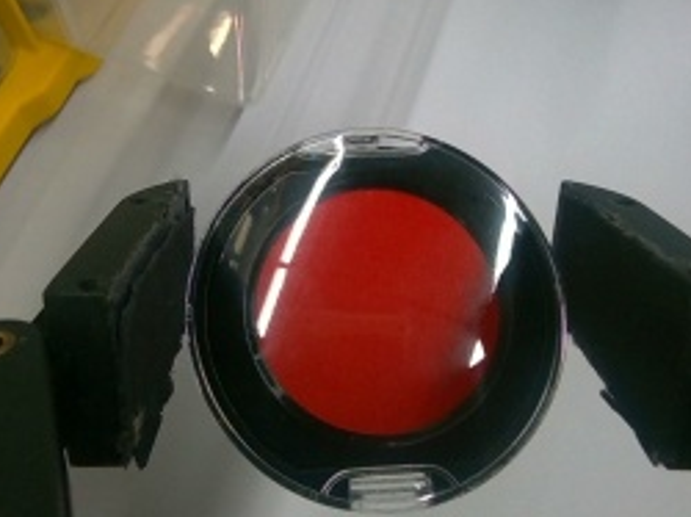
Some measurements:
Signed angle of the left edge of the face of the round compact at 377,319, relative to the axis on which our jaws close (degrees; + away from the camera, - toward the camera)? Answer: -1
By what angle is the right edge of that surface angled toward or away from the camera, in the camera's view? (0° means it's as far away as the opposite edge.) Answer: 6 deg away.
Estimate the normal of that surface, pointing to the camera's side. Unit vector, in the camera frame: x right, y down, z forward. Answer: [0.06, -0.19, -0.98]
